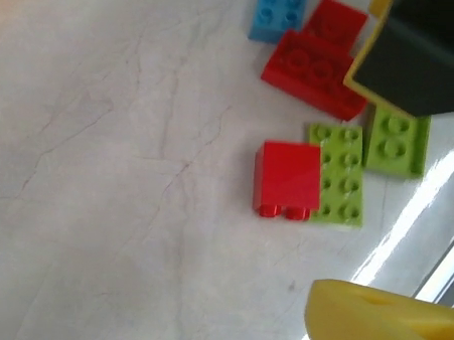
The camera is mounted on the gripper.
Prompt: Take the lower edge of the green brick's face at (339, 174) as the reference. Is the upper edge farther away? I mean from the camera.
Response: yes

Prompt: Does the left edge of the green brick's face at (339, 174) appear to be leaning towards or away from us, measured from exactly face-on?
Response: towards

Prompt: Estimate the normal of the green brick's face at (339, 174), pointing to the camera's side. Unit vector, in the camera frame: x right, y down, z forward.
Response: x=0.16, y=-0.19, z=-0.97

